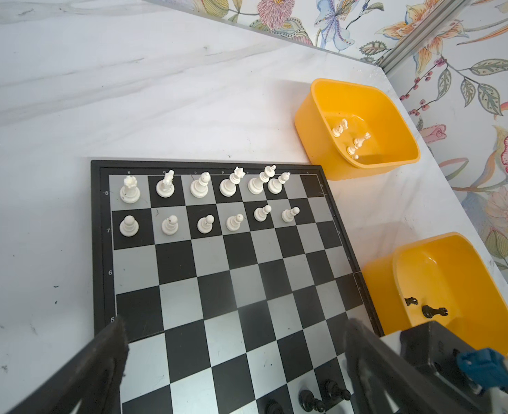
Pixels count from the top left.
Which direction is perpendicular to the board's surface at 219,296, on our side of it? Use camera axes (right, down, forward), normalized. x=0.47, y=-0.38, z=-0.80
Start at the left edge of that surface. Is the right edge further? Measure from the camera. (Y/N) Y
